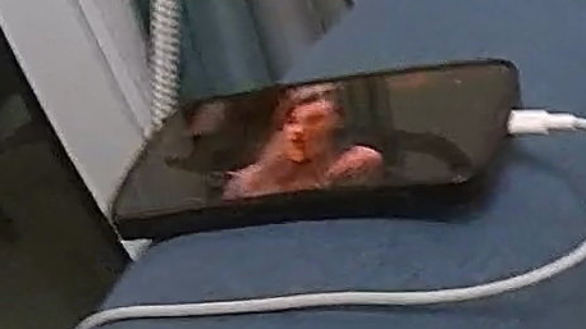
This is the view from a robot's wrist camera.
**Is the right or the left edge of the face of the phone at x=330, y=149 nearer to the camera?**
the right edge

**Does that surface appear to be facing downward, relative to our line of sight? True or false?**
false

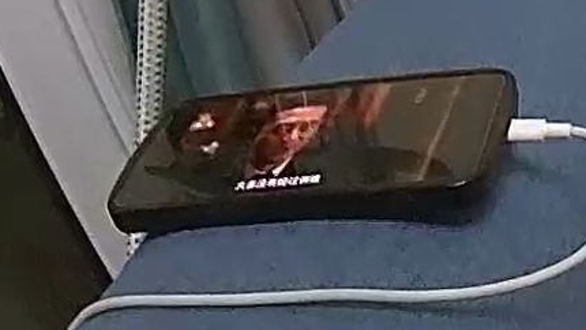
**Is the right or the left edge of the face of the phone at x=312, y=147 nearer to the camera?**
the right edge

